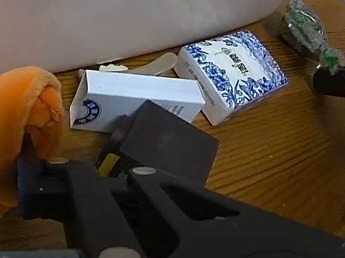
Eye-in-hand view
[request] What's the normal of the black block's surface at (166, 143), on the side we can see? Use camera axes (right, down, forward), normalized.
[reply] x=0.43, y=-0.56, z=-0.71
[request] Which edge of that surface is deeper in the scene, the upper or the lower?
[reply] upper
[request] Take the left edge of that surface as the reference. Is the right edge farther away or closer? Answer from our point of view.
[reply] farther away
